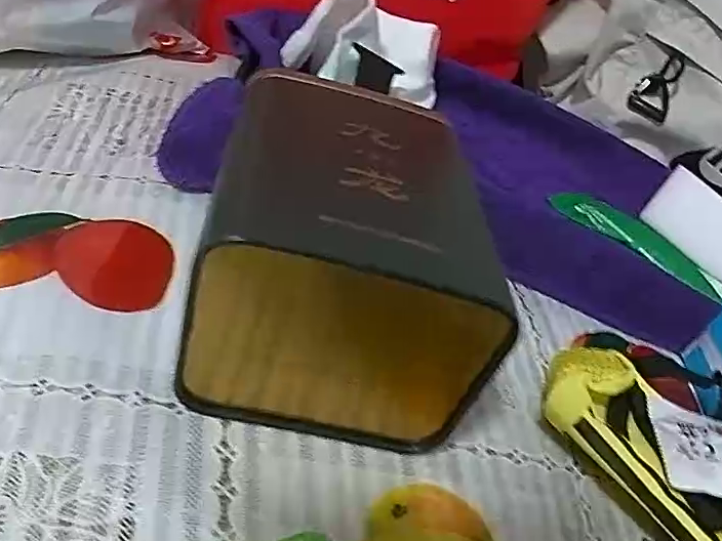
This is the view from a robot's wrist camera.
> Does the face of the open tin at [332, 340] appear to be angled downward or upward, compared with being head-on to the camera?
down
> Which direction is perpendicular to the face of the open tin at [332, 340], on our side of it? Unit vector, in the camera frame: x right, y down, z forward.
x=0.02, y=0.60, z=-0.80
